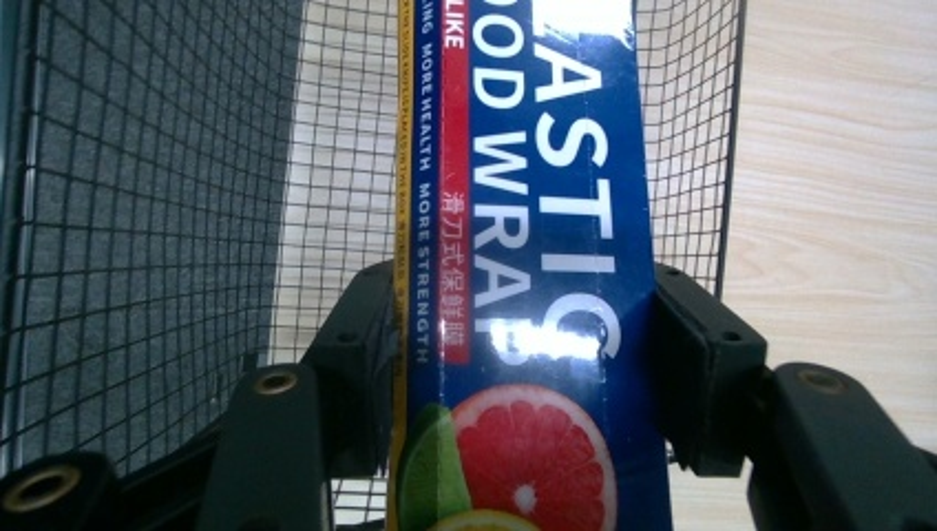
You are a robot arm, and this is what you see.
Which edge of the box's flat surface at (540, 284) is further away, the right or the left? right
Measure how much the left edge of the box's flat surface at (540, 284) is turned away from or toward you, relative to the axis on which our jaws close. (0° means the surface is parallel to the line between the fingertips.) toward by 11 degrees
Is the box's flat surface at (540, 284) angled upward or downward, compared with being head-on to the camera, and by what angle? up by 11 degrees
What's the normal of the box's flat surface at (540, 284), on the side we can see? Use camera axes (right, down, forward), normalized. x=0.19, y=-0.21, z=-0.96
